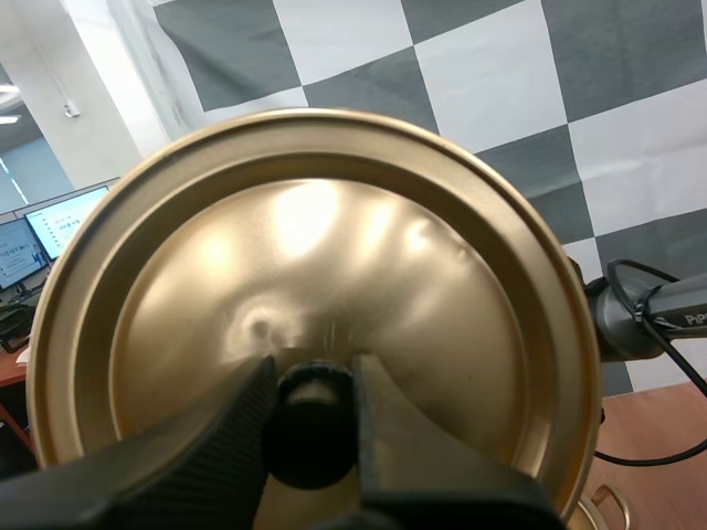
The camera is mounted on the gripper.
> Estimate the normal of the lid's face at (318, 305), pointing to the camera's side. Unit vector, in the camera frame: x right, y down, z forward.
(-0.02, -0.02, -1.00)
